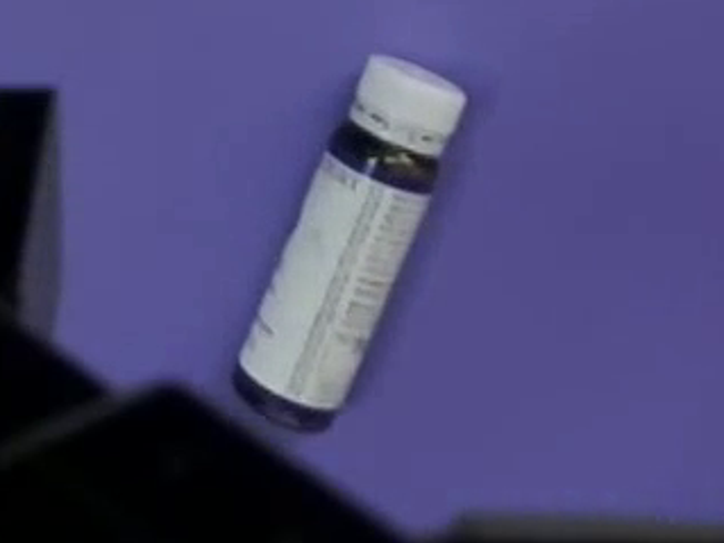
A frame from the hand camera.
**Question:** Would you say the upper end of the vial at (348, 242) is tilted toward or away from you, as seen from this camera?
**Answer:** Toward me.

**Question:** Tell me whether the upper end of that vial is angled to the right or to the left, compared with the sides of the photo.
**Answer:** To the right.

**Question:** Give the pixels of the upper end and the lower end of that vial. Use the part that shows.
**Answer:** (420, 67) and (275, 422)

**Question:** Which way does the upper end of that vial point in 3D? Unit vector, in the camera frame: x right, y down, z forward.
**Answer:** [0.38, -0.89, -0.25]

